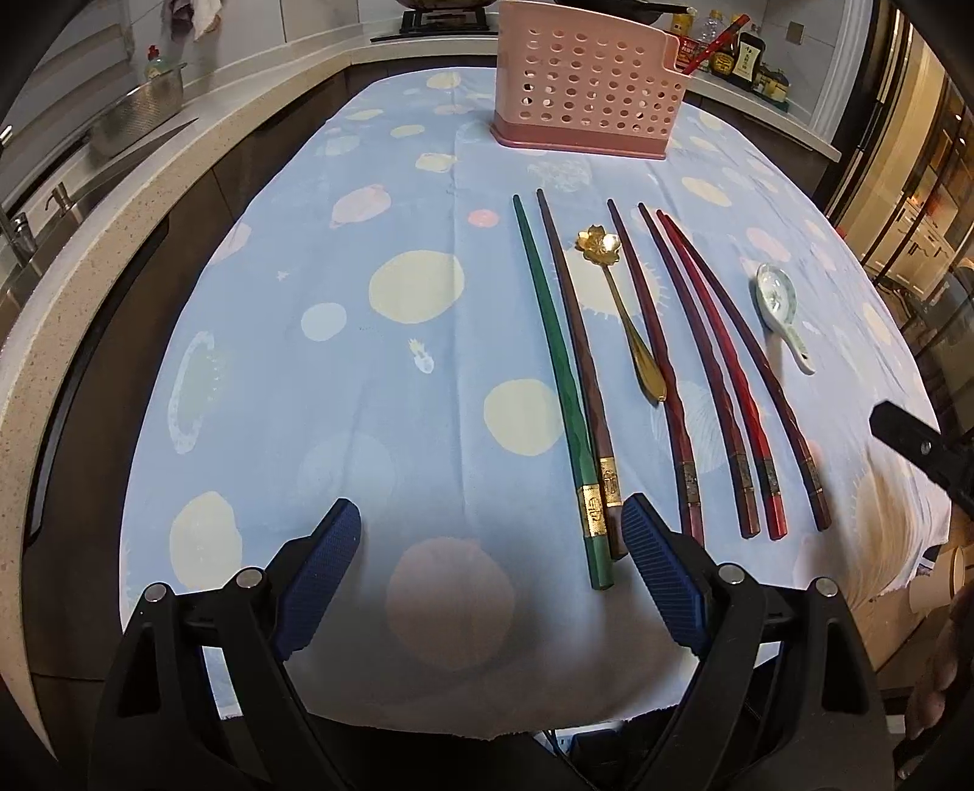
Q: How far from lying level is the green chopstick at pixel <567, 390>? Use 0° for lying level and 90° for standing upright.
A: 0°
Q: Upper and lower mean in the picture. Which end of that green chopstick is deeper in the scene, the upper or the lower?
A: Upper
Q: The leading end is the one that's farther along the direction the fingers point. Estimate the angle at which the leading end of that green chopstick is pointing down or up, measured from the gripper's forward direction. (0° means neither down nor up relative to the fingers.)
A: Up by 45°
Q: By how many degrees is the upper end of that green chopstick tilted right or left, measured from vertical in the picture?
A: Left by 13°
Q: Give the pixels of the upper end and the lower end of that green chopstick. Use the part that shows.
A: <514, 195> and <604, 589>
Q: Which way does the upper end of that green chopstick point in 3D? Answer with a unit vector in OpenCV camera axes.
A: x=-0.09, y=-0.87, z=0.49
